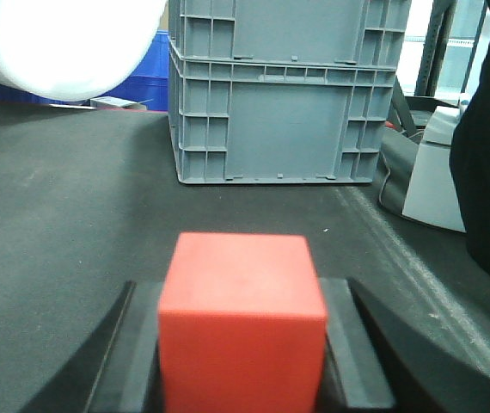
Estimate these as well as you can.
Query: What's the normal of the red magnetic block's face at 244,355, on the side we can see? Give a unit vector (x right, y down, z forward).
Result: [0.02, 0.41, -0.91]
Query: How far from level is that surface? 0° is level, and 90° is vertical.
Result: 89°
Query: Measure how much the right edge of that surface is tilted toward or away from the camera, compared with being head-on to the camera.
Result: 1° away
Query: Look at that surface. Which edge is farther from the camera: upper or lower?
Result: lower
